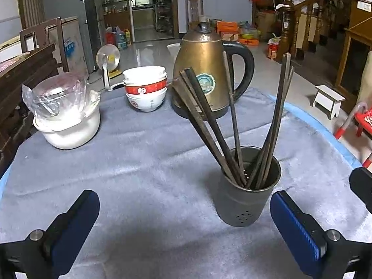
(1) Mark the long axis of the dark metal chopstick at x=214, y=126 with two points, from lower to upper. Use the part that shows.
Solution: x=241, y=185 and x=185, y=68
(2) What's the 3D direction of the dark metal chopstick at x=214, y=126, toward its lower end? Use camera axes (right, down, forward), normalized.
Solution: [0.44, 0.73, 0.53]
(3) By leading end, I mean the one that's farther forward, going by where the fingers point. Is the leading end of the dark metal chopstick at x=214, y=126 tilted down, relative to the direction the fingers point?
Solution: yes
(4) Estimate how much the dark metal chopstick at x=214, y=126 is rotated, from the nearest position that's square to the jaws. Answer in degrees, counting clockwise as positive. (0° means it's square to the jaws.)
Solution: -28
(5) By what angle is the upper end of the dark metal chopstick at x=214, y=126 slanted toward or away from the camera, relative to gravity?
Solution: toward the camera by 2°
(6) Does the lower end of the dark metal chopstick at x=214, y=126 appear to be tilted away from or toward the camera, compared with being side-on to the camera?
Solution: away from the camera
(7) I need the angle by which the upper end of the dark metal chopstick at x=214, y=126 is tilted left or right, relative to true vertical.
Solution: left by 25°
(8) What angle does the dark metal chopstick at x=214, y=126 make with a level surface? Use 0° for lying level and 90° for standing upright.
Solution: 65°
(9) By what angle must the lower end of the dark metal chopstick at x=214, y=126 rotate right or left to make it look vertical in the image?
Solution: turn it left by 25°
